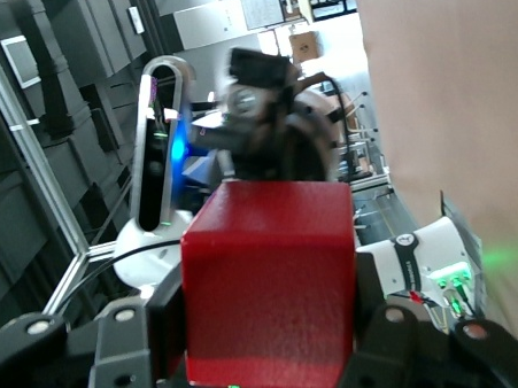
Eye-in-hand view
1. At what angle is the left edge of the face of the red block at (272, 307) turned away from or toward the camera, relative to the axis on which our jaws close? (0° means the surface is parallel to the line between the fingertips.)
4° away
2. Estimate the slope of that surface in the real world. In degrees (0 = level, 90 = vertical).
82°
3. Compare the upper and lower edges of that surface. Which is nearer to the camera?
upper
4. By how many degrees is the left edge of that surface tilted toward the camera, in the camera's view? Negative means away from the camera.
-9
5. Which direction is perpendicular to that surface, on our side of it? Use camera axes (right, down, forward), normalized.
[-0.17, 0.28, -0.94]
